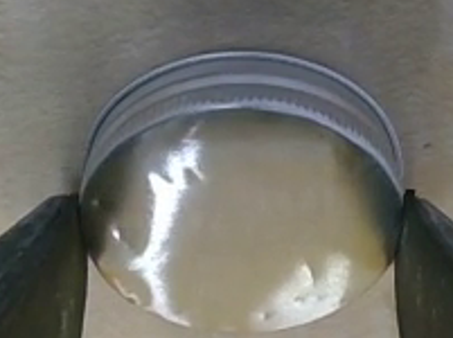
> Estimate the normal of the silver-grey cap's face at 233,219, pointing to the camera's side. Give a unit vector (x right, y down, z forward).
x=-0.02, y=0.63, z=-0.78
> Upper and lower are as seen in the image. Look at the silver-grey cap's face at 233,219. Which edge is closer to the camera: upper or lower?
Upper
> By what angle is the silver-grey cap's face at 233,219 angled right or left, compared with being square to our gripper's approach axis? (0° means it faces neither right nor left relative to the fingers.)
0 degrees
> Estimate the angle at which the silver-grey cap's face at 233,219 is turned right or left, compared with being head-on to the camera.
1 degree left
